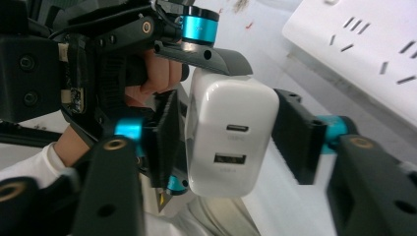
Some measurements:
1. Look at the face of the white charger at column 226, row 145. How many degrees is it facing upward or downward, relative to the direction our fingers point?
2° downward.
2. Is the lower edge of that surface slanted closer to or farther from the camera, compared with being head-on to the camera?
Farther from the camera.
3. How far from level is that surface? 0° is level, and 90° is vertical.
65°.
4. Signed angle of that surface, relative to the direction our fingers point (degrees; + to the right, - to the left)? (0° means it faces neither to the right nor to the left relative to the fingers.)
1
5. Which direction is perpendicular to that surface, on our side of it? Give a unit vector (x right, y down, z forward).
(0.03, 0.32, -0.95)
